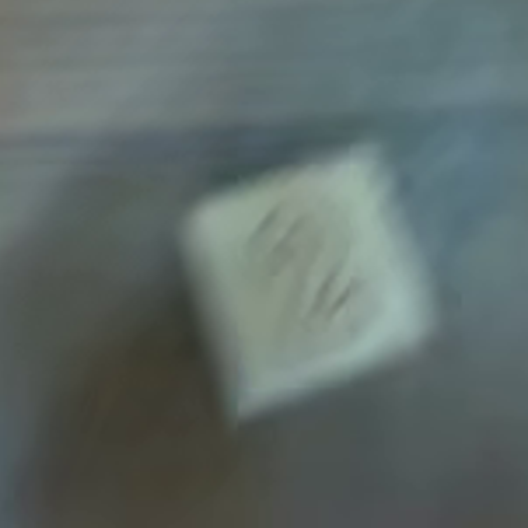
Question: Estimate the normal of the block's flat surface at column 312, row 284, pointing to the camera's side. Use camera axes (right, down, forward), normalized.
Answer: [-0.08, -0.04, -1.00]

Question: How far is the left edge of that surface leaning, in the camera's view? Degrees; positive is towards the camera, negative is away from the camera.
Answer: -3

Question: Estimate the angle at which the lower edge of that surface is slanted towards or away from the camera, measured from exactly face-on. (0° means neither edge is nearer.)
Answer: towards by 1 deg

